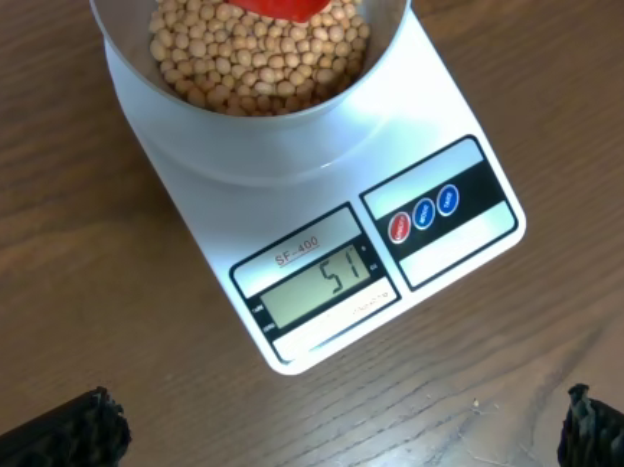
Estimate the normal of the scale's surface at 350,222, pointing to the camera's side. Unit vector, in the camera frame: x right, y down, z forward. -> [0.07, -0.05, -1.00]
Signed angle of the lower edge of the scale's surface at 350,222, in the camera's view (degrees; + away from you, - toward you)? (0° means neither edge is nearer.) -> -4
